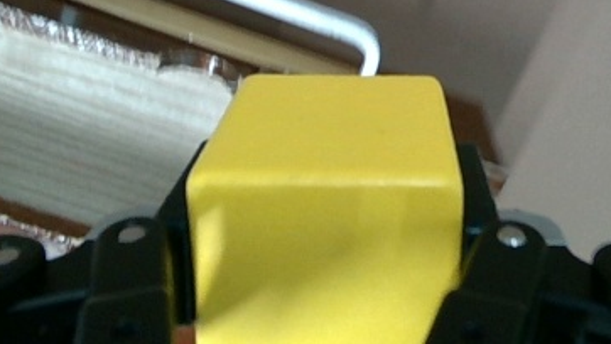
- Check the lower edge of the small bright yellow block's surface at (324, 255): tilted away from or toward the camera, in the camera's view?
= away
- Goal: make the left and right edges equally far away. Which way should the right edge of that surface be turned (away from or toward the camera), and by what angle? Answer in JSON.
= {"turn": "away", "degrees": 5}
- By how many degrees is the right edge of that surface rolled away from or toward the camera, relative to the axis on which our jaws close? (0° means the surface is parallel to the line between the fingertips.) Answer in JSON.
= {"direction": "none", "degrees": 0}
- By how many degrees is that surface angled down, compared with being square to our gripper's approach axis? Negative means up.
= 3
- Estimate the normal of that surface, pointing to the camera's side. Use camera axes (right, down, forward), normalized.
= (-0.10, 0.48, -0.87)
